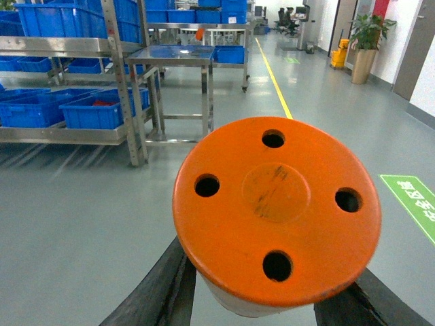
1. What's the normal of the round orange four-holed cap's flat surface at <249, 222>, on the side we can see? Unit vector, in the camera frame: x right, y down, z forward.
(-0.05, -0.12, -0.99)
